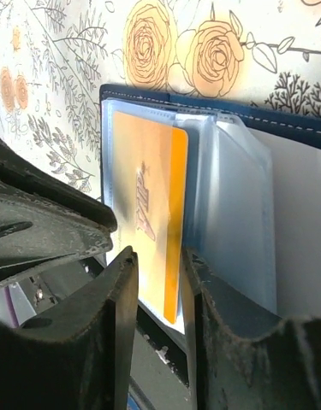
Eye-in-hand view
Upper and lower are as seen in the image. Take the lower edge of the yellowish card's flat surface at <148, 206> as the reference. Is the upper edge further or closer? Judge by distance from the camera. Closer
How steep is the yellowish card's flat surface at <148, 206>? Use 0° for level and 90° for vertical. 1°
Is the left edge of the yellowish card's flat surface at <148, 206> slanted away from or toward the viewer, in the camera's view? Away
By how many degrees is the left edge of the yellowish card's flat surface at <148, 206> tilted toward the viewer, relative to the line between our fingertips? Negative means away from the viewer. -51
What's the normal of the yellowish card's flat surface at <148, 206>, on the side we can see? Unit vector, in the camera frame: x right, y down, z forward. [-0.78, 0.18, -0.60]
